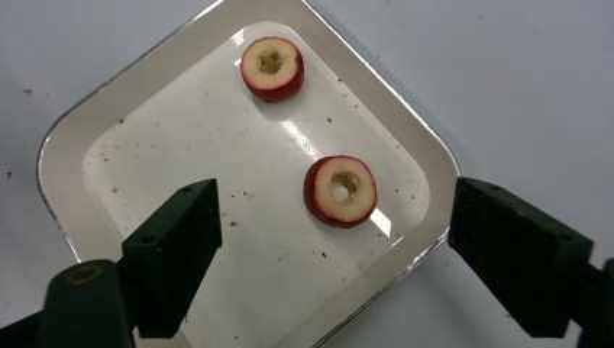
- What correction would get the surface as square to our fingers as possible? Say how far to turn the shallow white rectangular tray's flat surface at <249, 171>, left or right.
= turn it 6 degrees right
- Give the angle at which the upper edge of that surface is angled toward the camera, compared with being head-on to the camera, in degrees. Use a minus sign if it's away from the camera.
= -13
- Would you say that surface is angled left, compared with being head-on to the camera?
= yes
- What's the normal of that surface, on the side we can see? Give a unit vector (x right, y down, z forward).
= (-0.09, -0.21, -0.97)
